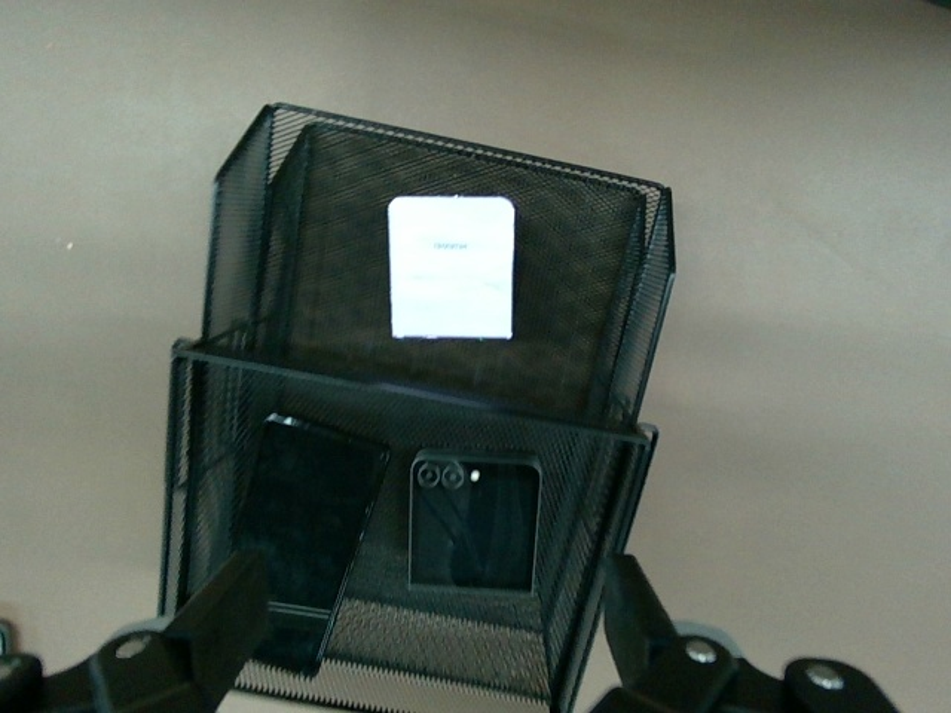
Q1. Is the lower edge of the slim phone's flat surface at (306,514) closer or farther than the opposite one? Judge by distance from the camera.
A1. farther

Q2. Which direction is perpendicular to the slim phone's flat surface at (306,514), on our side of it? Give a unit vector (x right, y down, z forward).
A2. x=-0.03, y=0.16, z=-0.99

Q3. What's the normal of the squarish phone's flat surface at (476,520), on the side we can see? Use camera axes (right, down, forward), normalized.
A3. x=-0.04, y=0.20, z=-0.98

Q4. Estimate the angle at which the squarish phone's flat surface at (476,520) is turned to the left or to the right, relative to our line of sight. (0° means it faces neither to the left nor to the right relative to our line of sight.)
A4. 2 degrees left

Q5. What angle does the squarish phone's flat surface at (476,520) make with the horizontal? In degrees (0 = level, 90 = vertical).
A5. 2 degrees

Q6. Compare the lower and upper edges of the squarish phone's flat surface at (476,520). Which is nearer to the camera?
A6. upper

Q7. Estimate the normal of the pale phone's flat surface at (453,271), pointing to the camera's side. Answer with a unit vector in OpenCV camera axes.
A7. x=-0.01, y=0.22, z=-0.97

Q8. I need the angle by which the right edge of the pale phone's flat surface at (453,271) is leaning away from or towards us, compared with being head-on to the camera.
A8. 3 degrees towards

